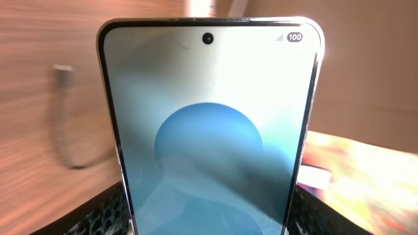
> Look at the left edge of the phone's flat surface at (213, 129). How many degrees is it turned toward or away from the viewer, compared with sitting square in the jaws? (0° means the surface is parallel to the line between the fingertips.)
Away by 2°
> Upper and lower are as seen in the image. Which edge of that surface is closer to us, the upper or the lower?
Upper
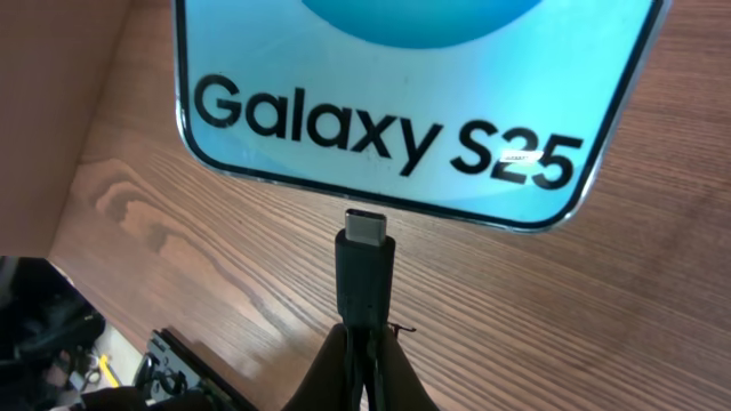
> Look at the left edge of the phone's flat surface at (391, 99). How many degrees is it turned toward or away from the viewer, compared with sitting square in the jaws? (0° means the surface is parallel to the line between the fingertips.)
Away by 9°
